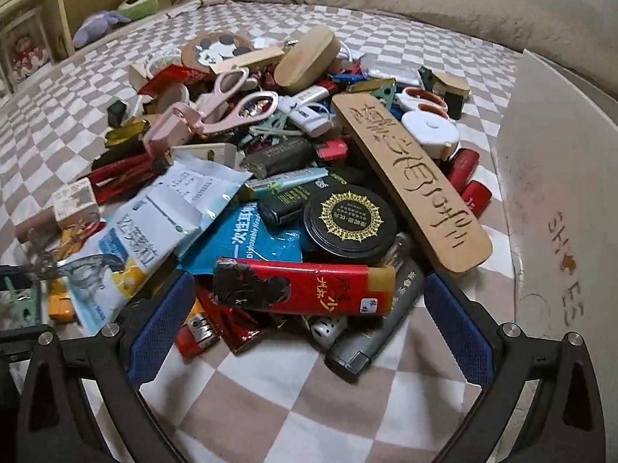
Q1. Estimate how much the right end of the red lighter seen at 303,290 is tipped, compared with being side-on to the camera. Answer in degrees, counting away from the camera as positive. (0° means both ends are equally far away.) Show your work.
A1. Ends: right 394,292; left 213,280
Axis, left to right (right, down, forward): x=1.00, y=0.07, z=0.04
Result: 2

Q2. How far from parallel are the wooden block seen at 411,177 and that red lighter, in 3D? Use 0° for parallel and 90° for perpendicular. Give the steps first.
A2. Ends: lower 472,269; upper 340,90
Axis, upper to lower (right, down, forward): x=0.32, y=0.81, z=-0.50
Other ends: right 394,292; left 213,280
Other axis, left to right: x=1.00, y=0.07, z=0.04
Result: 69°

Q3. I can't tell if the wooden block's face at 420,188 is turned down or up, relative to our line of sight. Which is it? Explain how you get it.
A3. Normal (right, down, forward): x=0.07, y=-0.54, z=-0.84
Result: up

